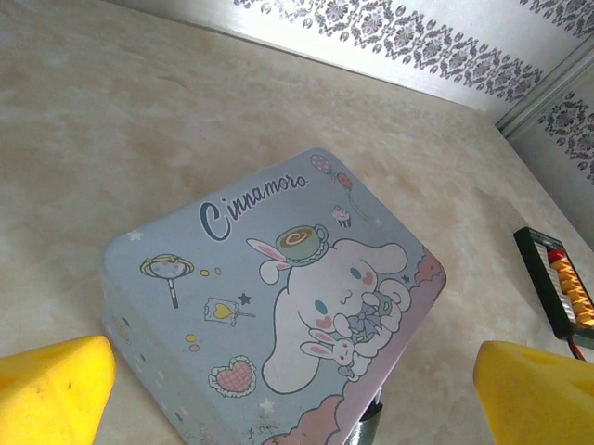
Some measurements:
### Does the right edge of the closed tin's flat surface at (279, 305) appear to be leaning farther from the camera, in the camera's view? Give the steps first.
Normal (right, down, forward): [0.43, -0.56, -0.71]
Result: yes

